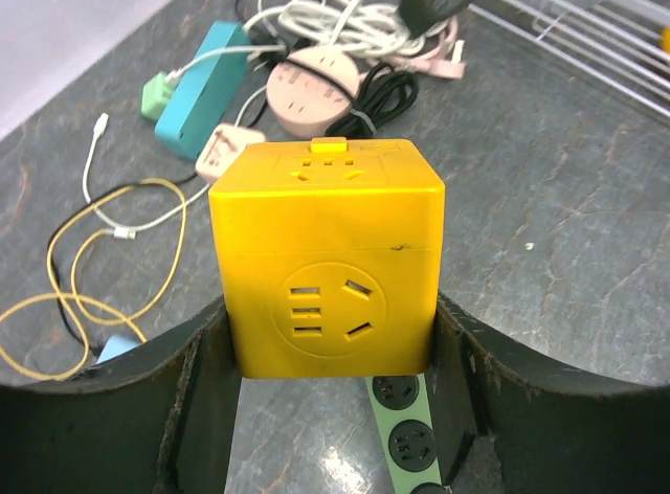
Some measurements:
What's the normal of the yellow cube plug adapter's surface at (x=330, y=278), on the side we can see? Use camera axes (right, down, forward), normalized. x=-0.01, y=0.43, z=-0.90
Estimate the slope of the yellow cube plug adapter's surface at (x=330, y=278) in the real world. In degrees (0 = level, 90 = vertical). 45°
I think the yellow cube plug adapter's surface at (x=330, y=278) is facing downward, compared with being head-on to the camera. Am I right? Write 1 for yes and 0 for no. 1
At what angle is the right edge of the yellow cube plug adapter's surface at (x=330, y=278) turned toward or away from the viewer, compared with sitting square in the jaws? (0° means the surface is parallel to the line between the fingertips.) 0°
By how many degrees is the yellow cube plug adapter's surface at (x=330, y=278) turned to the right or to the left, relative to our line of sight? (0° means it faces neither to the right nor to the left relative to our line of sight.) to the left by 1°
